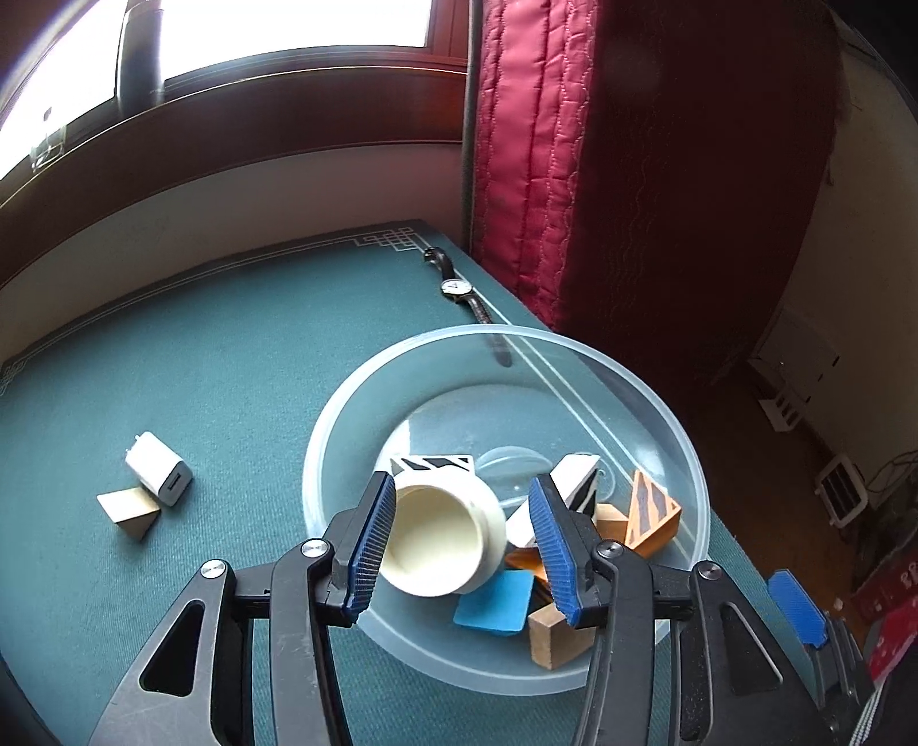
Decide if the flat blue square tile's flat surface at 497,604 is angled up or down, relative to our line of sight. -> Up
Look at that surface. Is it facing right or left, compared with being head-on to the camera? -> Left
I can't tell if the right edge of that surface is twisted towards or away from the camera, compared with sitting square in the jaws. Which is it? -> Towards
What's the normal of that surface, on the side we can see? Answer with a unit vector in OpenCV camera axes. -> x=-0.49, y=-0.64, z=-0.59
